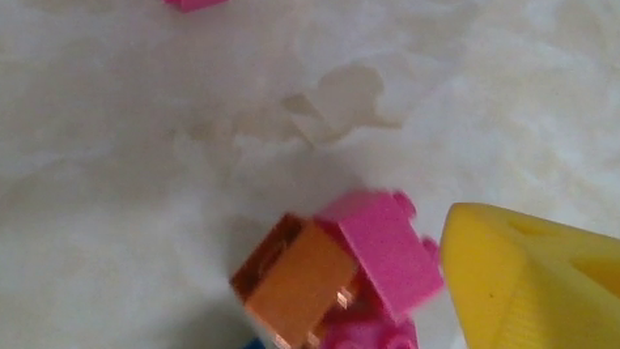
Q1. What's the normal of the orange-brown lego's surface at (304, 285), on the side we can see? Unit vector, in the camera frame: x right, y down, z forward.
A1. x=0.25, y=0.00, z=-0.97

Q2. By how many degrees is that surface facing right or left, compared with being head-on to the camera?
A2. Right by 14°

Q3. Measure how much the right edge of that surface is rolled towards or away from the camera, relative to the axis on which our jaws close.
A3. Away from the camera by 4°

